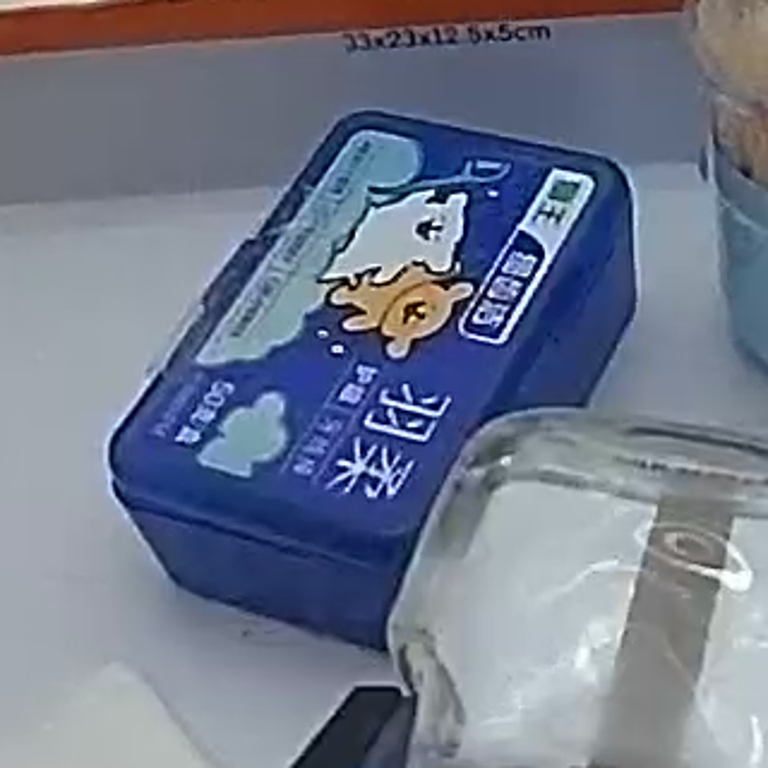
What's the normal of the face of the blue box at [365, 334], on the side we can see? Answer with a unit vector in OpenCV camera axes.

[-0.20, -0.65, -0.74]

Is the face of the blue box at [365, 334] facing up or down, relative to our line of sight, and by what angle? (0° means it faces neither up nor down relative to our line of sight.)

43 degrees up

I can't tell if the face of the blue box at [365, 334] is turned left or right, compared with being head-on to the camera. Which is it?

Left

